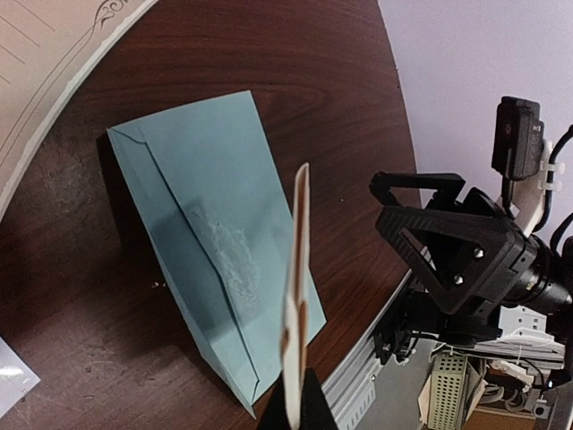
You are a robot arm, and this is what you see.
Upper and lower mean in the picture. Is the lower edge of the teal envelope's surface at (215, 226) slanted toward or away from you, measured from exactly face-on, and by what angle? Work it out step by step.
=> Normal (right, down, forward): (0.74, -0.02, -0.67)
Result: 0°
